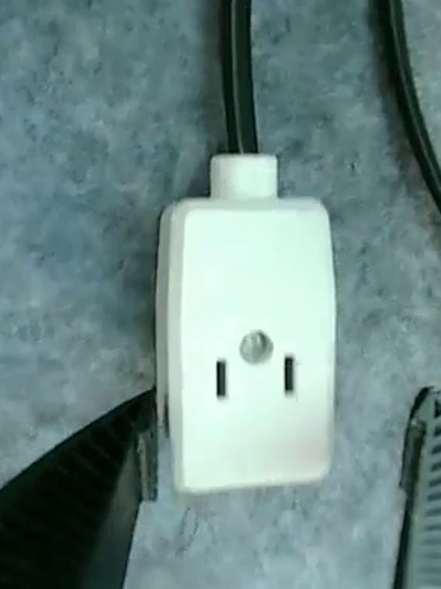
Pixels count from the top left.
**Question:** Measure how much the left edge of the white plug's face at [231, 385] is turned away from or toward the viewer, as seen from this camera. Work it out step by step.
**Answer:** Normal (right, down, forward): (0.16, 0.09, -0.98)
Result: 10° toward the viewer

